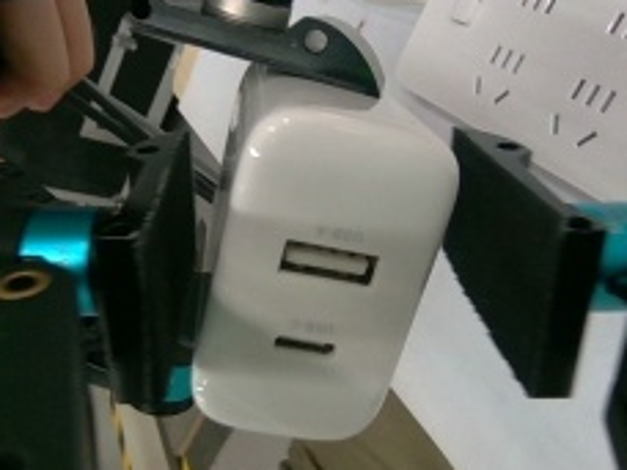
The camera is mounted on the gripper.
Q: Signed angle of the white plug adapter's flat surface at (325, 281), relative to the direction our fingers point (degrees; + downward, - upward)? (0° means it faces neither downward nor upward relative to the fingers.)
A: 3
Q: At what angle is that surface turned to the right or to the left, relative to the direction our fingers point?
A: To the left by 4 degrees
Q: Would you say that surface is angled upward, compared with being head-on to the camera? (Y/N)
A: N
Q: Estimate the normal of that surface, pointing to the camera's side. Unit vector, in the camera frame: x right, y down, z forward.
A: x=0.02, y=0.44, z=-0.90
